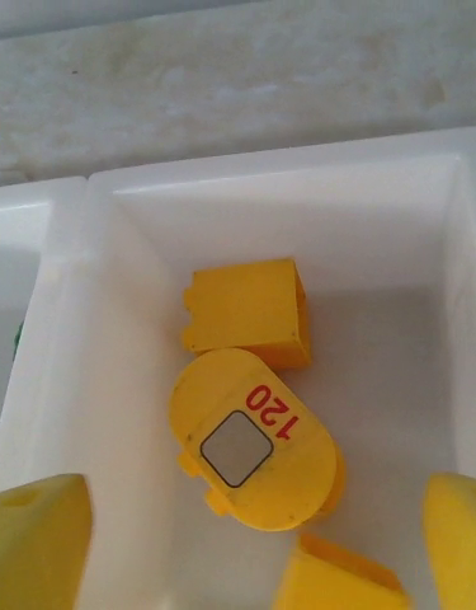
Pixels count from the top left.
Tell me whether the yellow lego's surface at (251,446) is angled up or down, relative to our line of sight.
up
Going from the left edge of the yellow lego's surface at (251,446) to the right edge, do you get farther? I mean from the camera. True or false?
false
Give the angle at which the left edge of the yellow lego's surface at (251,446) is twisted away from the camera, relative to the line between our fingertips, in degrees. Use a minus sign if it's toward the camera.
14
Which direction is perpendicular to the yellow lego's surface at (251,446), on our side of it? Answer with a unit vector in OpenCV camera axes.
(-0.27, -0.40, -0.87)
